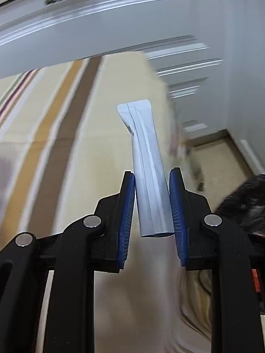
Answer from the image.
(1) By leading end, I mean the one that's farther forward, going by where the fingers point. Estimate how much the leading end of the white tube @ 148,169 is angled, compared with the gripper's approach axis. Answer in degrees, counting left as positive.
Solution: 10
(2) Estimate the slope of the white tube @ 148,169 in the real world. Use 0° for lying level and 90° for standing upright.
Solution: 9 deg.
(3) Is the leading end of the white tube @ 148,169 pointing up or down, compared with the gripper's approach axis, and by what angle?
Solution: 35 deg up.
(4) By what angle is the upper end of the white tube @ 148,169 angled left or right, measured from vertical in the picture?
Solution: 9 deg left.
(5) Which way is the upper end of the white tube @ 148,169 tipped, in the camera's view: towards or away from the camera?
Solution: Away from the camera.
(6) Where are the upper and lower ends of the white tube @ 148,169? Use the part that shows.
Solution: 137,100 and 159,236
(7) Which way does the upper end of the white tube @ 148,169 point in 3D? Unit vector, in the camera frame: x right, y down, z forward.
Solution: (-0.10, -0.88, 0.46)
